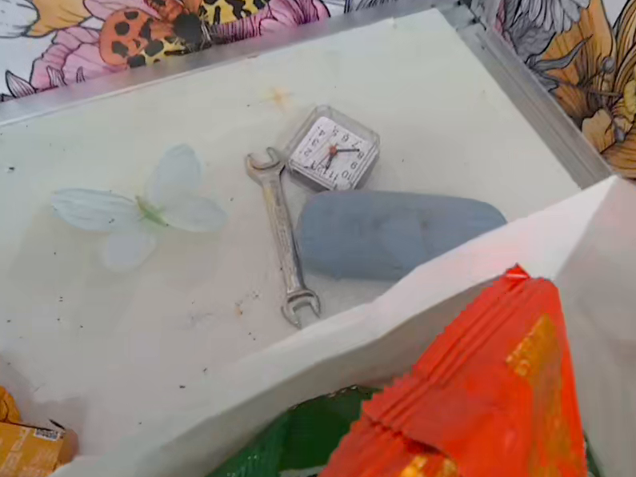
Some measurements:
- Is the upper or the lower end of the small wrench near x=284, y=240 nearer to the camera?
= Lower.
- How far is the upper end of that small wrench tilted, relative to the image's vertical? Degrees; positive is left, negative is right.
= 14
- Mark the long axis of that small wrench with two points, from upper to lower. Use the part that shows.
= x=262, y=149 and x=305, y=326
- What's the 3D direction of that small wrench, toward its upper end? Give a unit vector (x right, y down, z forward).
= x=-0.22, y=-0.79, z=0.57
